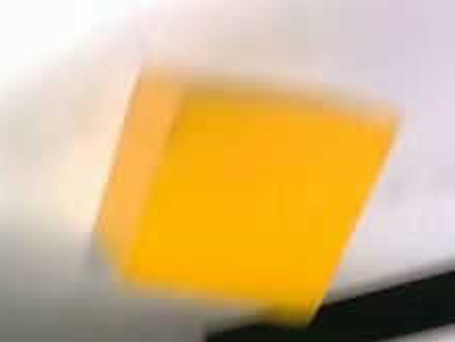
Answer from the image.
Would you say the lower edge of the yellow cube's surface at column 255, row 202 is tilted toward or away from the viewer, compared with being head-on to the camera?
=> away
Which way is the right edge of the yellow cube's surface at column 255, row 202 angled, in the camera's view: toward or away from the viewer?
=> away
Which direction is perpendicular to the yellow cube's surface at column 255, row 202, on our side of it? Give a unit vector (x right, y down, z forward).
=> (0.27, 0.22, -0.94)
